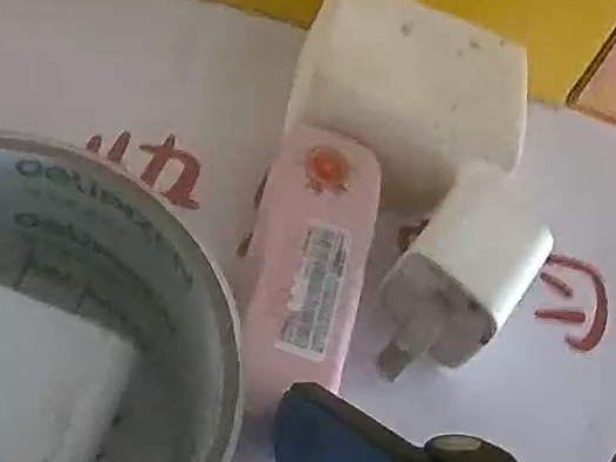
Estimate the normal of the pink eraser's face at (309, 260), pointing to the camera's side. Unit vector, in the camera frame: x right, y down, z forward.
(0.24, -0.54, -0.81)
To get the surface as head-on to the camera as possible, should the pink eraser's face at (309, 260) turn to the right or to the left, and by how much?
turn it 17° to the left
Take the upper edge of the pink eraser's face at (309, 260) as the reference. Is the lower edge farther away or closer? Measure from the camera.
closer
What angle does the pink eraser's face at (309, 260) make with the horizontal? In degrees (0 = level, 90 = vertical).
3°
